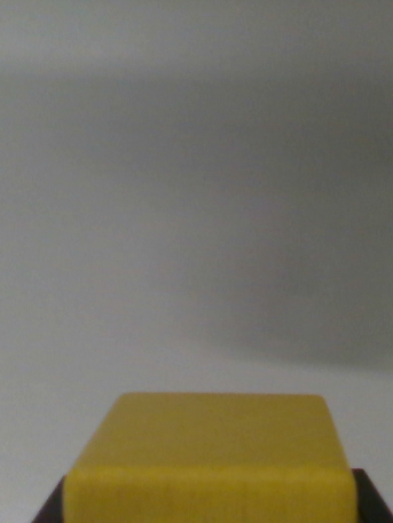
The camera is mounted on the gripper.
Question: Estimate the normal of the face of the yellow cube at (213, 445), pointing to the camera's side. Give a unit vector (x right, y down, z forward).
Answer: x=0.00, y=-1.00, z=-0.07

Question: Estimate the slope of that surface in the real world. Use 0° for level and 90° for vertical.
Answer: 87 degrees.

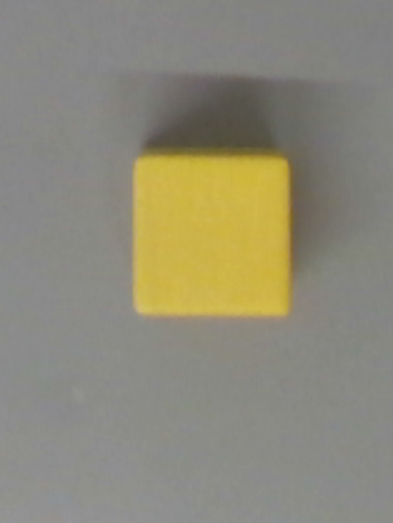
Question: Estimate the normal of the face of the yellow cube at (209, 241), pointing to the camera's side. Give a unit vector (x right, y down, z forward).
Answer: x=0.02, y=0.17, z=-0.99

